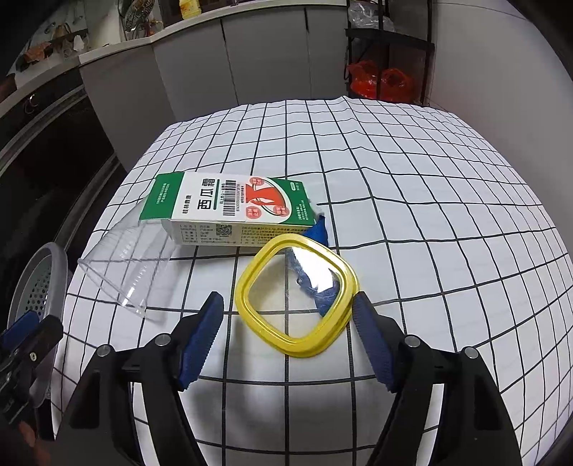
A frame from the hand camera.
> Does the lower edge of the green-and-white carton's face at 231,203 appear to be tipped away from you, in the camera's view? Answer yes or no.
No
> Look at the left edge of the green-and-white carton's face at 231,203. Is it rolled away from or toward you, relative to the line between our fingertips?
Toward
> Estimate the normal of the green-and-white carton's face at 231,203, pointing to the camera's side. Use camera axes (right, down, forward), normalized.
(0.23, -0.61, -0.76)
